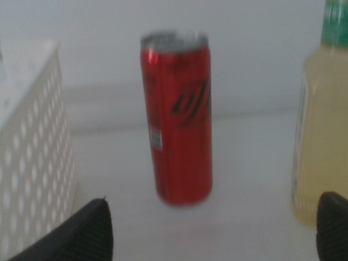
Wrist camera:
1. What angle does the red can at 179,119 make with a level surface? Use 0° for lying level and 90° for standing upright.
87 degrees
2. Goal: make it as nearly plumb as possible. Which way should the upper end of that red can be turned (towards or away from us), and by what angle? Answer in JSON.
{"turn": "away", "degrees": 3}
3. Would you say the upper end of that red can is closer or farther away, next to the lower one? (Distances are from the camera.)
closer
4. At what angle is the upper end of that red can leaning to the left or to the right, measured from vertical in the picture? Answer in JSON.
{"direction": "left", "degrees": 4}
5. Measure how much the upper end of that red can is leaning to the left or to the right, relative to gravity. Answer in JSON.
{"direction": "none", "degrees": 0}
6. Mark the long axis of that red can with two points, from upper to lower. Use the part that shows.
172,31 and 184,206
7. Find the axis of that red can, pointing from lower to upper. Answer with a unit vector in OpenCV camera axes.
[-0.07, -0.85, -0.52]
